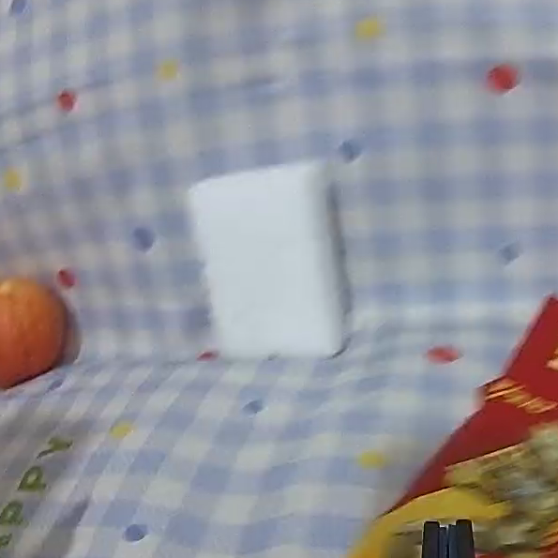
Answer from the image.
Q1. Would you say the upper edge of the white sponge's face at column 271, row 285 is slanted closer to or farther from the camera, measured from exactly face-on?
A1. closer

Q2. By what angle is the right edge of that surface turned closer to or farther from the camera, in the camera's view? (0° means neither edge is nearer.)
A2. closer by 21°

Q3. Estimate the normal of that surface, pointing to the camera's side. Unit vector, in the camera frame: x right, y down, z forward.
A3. [-0.32, 0.34, -0.89]

